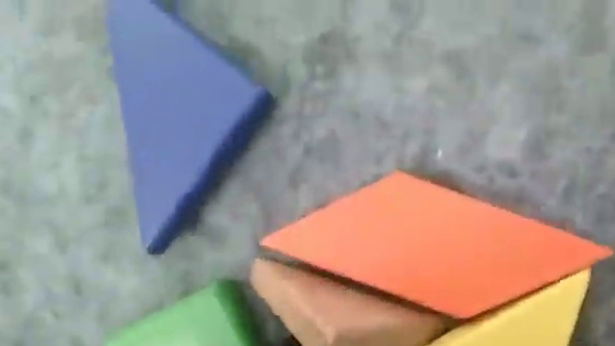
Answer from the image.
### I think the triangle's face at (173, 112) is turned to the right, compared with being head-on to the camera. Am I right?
No

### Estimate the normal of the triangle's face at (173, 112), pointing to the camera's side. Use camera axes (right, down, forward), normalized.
[-0.25, -0.03, -0.97]

